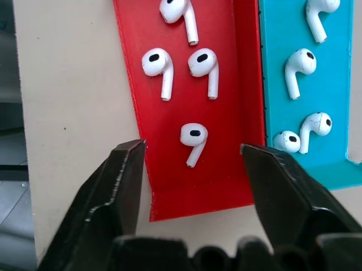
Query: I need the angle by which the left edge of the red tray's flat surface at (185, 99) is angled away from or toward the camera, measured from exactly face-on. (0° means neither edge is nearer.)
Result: 4 degrees toward.
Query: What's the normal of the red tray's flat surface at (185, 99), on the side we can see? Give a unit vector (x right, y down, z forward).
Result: (0.05, 0.23, -0.97)
